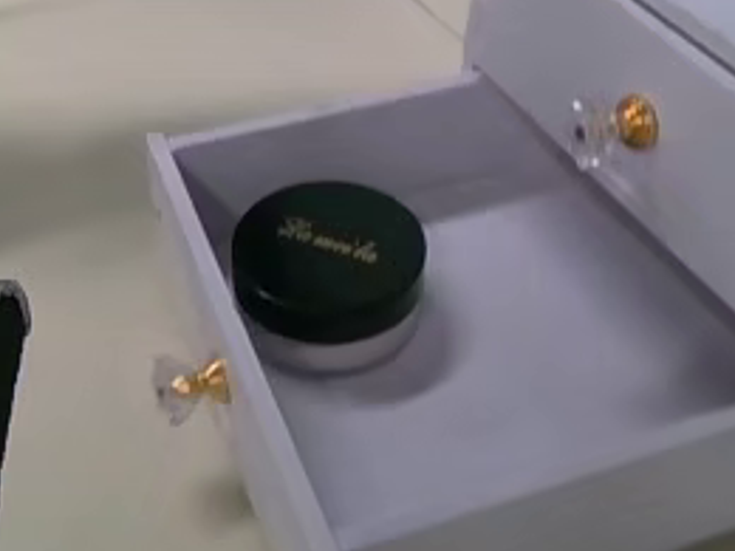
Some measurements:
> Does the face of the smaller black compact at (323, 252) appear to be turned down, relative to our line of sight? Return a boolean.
false
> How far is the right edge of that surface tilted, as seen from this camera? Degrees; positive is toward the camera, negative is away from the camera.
-1
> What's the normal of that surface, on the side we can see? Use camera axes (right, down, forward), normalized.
x=0.05, y=-0.64, z=-0.77
